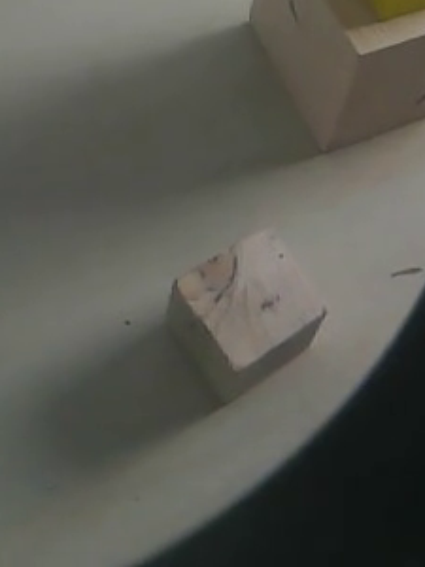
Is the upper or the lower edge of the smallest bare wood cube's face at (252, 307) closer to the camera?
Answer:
lower
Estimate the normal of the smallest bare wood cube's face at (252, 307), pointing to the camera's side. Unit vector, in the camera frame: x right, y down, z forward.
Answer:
(0.09, -0.38, -0.92)
